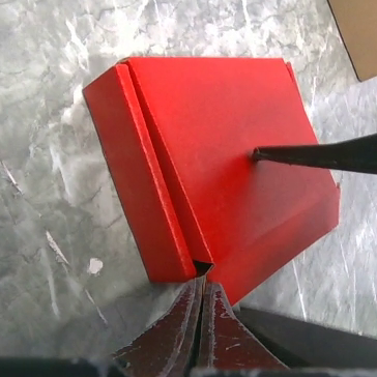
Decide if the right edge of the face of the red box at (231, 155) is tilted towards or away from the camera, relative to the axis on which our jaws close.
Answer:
away from the camera
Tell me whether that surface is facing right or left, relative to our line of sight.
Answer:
right
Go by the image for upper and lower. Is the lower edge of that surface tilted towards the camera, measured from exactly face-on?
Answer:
yes
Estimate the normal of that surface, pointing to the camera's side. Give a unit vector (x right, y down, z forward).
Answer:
x=0.66, y=-0.31, z=-0.68
